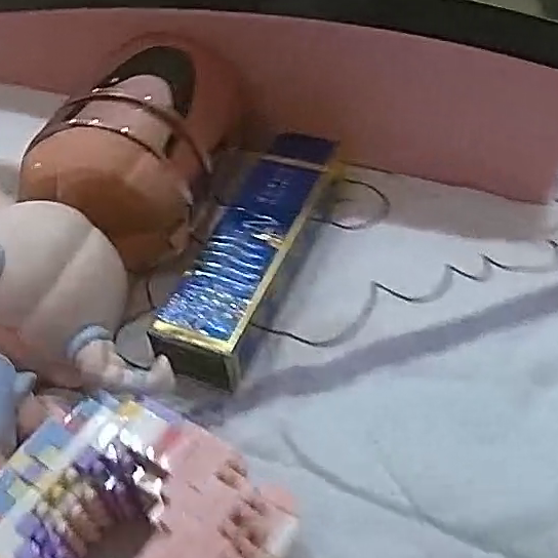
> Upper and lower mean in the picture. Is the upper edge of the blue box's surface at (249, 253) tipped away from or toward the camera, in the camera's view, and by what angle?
43 degrees away
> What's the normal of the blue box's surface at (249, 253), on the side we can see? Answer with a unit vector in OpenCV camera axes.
x=0.01, y=-0.65, z=-0.76
